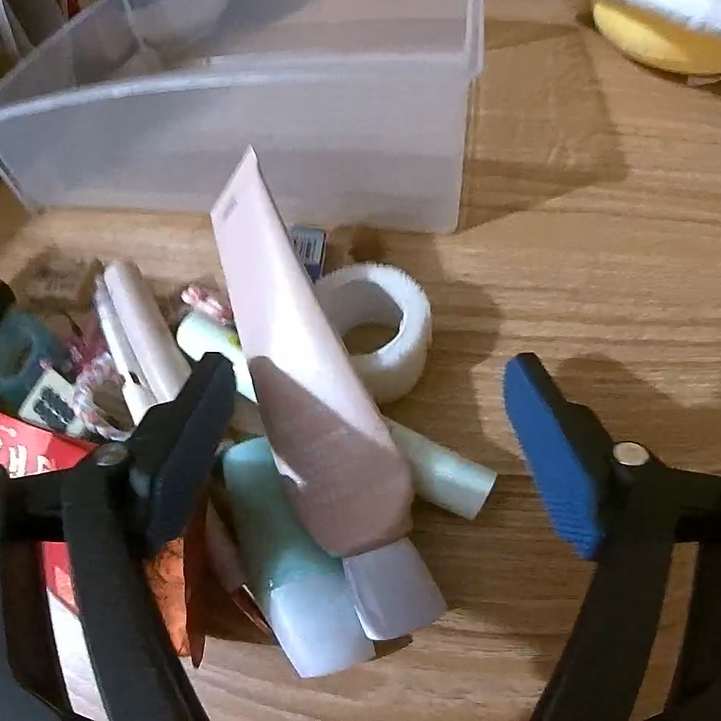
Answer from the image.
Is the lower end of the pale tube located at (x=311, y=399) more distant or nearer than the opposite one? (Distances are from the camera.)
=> Nearer
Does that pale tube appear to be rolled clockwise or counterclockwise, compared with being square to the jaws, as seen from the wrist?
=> Counterclockwise
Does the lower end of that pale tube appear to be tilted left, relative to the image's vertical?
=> No
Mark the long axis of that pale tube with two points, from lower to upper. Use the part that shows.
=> (x=418, y=629) and (x=225, y=157)
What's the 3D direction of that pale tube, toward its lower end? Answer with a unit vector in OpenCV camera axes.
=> [0.39, 0.89, -0.24]
